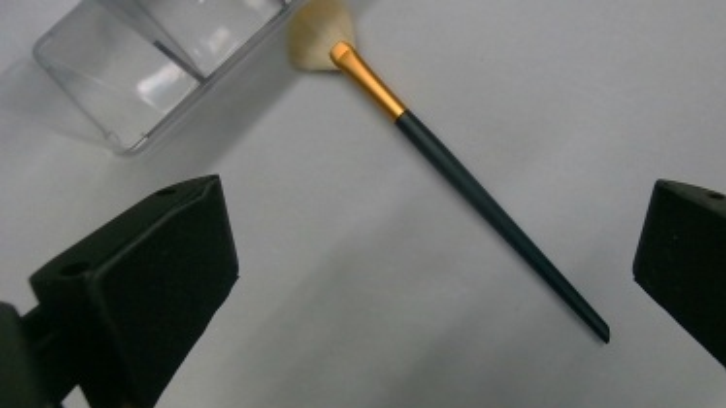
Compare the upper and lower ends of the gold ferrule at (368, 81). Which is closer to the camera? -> lower
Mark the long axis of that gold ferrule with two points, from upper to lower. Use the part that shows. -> (334, 45) and (401, 115)
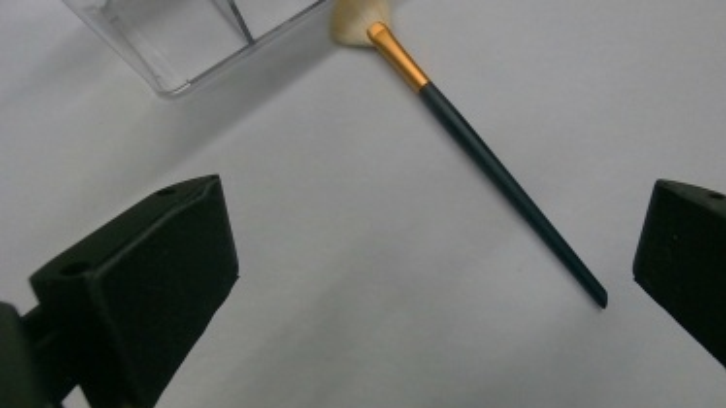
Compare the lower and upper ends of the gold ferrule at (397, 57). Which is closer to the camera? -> lower
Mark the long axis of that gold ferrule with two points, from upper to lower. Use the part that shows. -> (371, 26) and (422, 87)
